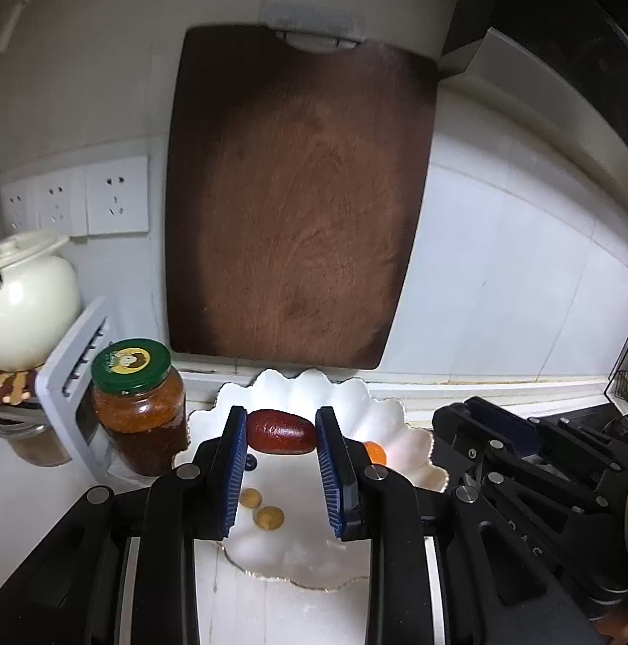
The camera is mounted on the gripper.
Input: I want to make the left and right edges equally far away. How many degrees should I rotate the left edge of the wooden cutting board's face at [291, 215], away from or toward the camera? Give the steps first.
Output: Normal (right, down, forward): (0.10, 0.47, -0.88)
Result: Turn it away from the camera by 2°.
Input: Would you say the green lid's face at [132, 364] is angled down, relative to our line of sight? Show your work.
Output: Normal (right, down, forward): (0.16, -0.86, -0.48)
Result: No.
